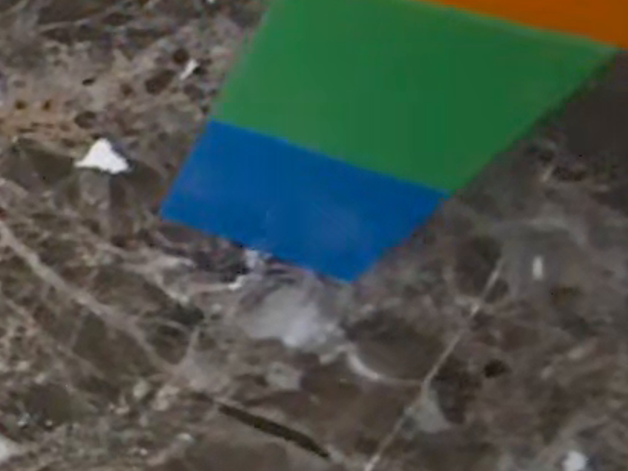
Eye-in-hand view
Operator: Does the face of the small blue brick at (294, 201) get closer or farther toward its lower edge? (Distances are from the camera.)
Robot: farther
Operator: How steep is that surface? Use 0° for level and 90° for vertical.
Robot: 89 degrees
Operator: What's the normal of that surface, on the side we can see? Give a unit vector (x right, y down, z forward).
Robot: x=-0.34, y=0.85, z=-0.40
